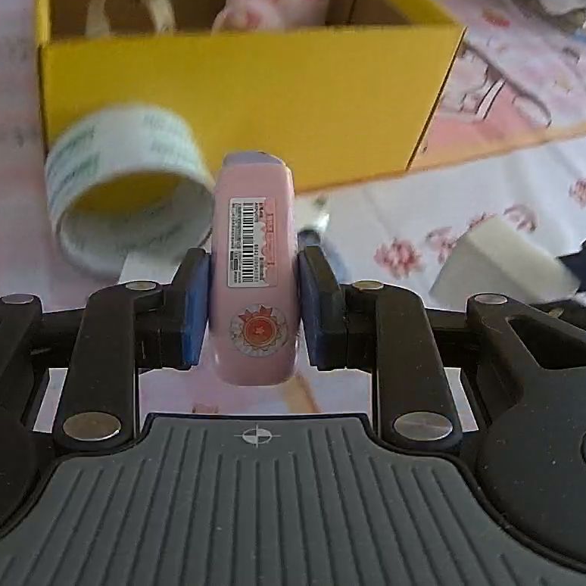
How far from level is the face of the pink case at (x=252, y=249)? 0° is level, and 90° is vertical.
17°
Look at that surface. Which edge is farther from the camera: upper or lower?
upper
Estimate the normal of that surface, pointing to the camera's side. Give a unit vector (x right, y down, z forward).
[0.03, -0.37, -0.93]
